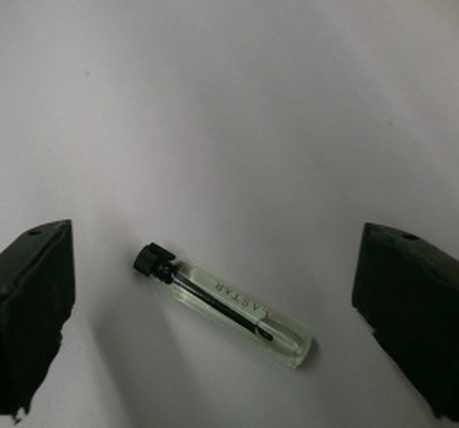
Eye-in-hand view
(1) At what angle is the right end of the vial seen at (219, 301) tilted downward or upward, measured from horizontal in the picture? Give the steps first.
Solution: Ends: right (307, 353); left (139, 253)
Result: 31 degrees downward
